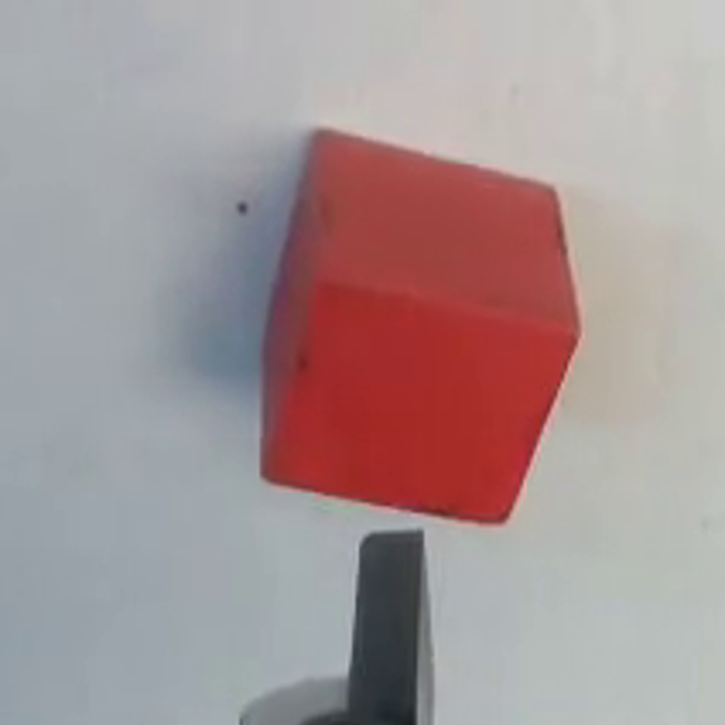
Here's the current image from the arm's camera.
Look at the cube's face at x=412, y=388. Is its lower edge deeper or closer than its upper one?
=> Deeper.
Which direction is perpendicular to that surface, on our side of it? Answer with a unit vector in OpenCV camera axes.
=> x=-0.01, y=0.59, z=-0.80
